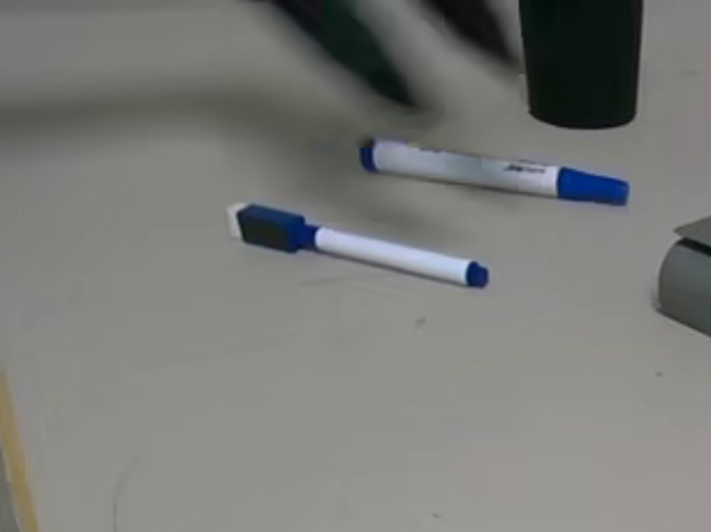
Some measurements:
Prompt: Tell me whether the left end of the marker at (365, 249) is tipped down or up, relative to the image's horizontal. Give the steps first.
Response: Ends: left (229, 217); right (488, 278)
Result: Up.

